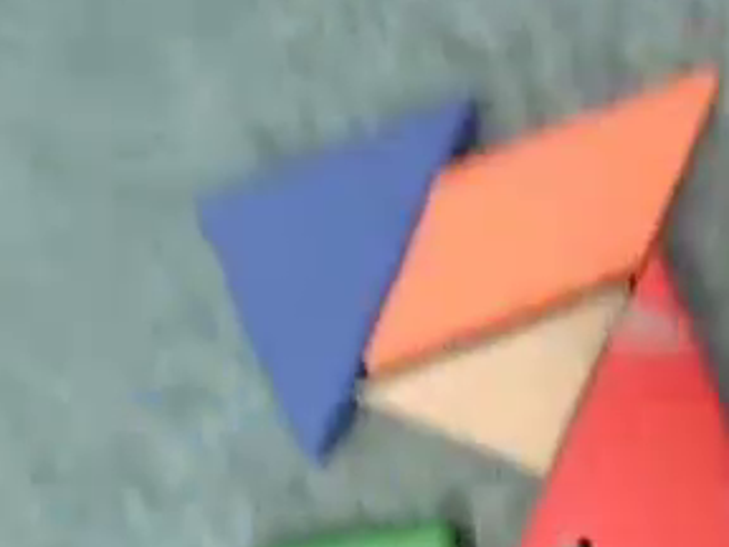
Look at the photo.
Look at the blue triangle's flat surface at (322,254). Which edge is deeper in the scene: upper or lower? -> The upper edge
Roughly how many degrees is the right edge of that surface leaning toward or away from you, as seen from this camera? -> 16 degrees toward me
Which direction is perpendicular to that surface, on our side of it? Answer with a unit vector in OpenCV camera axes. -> x=-0.25, y=-0.12, z=-0.96
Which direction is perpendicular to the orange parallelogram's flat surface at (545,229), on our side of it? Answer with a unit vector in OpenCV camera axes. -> x=-0.25, y=-0.10, z=-0.96
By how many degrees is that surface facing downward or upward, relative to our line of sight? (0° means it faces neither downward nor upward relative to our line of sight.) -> 8 degrees upward
